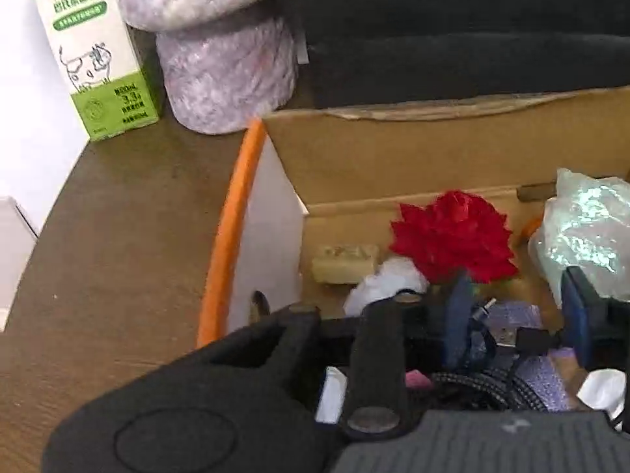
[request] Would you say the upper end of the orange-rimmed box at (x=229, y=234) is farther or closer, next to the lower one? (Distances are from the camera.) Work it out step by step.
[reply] Ends: upper (x=259, y=119); lower (x=209, y=351)
Axis, lower to upper (right, down, forward): x=0.07, y=-0.77, z=0.63
Result: Farther.
